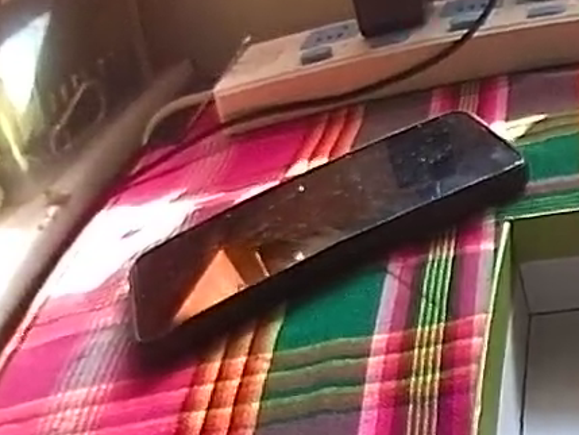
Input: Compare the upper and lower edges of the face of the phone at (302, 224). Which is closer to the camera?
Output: the lower edge
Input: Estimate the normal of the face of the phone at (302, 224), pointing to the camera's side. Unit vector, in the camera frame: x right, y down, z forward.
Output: x=-0.34, y=-0.83, z=-0.44
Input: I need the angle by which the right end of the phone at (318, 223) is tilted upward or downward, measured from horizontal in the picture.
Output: 26 deg upward
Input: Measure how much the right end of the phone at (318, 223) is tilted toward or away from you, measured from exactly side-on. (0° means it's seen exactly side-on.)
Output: 6 deg away from me
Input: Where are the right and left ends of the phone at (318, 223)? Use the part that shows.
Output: (516, 135) and (130, 325)
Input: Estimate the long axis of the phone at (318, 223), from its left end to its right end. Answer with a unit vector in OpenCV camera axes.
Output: x=0.91, y=-0.41, z=0.06
